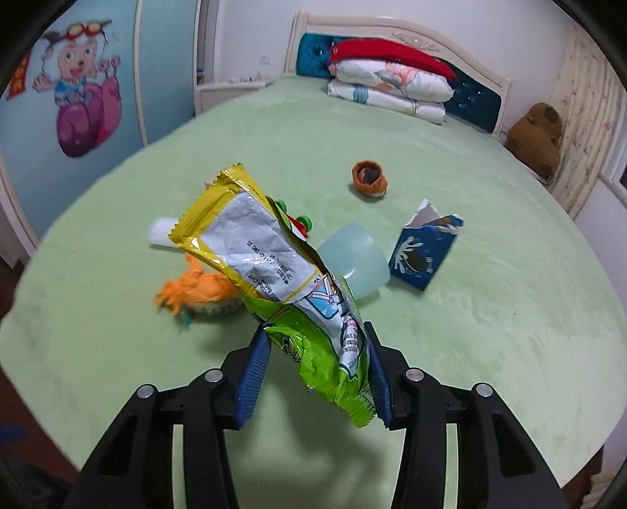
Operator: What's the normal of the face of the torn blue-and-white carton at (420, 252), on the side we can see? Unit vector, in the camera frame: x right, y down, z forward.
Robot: [-0.50, 0.55, -0.67]
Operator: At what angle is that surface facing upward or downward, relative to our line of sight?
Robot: Down by 33 degrees.
